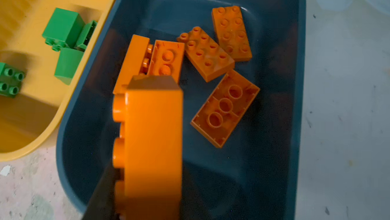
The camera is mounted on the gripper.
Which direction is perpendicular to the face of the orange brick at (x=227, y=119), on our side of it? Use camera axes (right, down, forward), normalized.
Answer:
x=0.08, y=-0.15, z=-0.98
